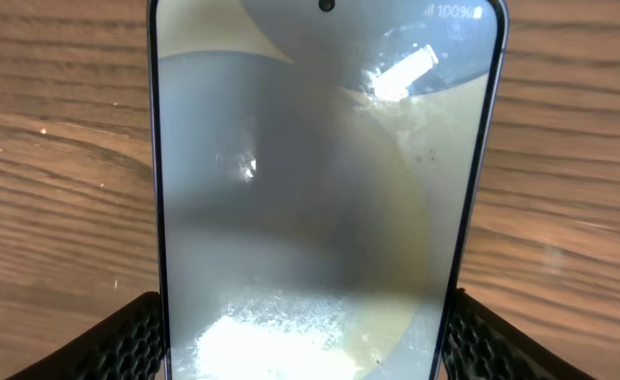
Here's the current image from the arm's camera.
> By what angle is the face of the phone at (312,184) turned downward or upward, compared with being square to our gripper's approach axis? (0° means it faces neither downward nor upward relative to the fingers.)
Up by 11°
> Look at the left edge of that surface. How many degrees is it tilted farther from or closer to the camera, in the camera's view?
0°
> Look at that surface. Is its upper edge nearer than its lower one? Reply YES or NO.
YES
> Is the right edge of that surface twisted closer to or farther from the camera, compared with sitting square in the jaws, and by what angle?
Closer by 3°
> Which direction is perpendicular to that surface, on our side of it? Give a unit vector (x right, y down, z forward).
(-0.01, 0.26, -0.97)
